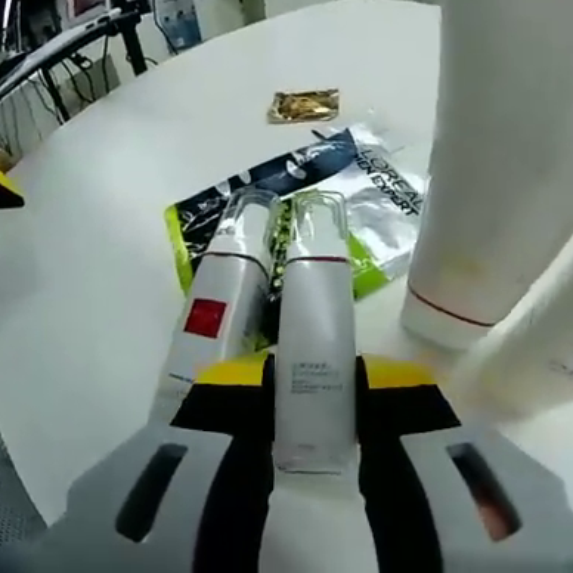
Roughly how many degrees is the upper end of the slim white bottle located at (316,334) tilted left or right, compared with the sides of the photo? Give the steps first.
Ends: upper (318,191); lower (314,474)
Result: right by 1°
